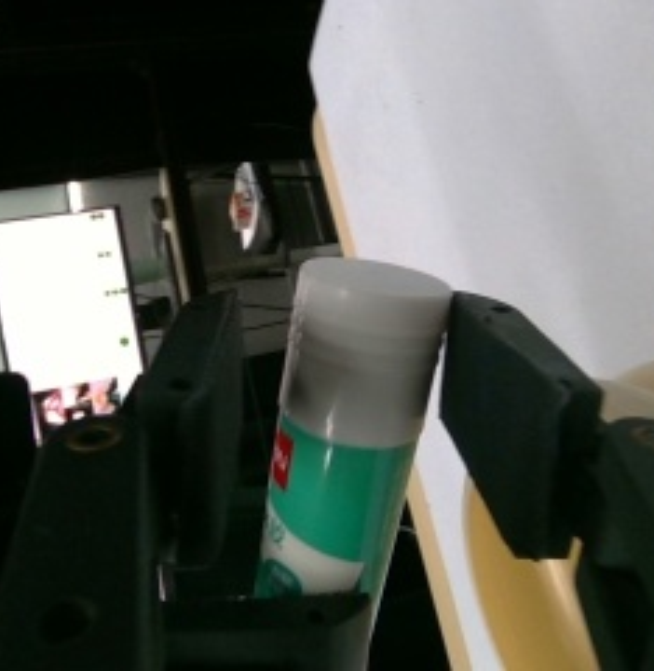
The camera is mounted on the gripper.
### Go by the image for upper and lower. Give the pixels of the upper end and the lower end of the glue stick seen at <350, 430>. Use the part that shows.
<385, 263> and <312, 608>

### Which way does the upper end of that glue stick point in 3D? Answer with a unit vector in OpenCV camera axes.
x=0.19, y=-0.97, z=-0.16

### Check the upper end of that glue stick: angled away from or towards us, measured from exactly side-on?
towards us

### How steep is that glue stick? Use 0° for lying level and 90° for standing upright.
18°

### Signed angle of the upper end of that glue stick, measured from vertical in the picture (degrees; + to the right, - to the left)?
12

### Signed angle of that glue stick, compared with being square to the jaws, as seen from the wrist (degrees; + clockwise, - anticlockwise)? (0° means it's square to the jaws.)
11

